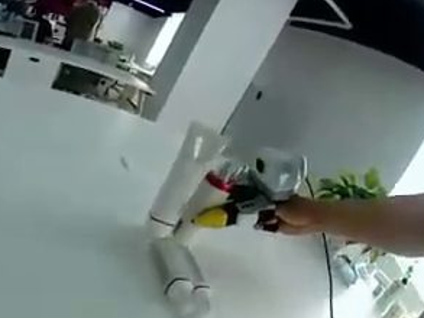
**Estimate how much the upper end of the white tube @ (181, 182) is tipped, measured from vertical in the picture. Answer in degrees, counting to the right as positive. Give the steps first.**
Ends: upper (210, 128); lower (151, 235)
Result: 29

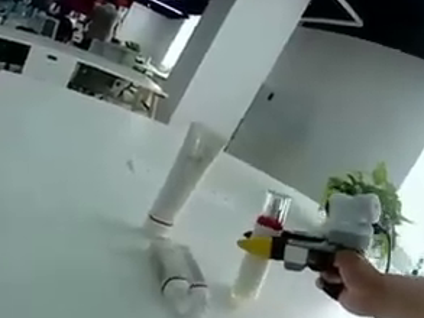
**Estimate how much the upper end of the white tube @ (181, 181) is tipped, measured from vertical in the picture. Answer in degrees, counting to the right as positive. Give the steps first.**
Ends: upper (210, 130); lower (151, 233)
Result: 30

